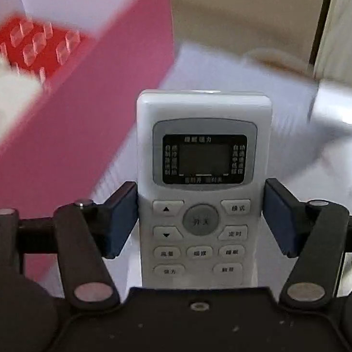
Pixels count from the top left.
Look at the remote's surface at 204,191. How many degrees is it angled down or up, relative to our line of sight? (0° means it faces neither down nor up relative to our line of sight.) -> 22° down.
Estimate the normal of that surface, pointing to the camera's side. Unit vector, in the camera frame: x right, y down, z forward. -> (0.01, 0.33, -0.94)
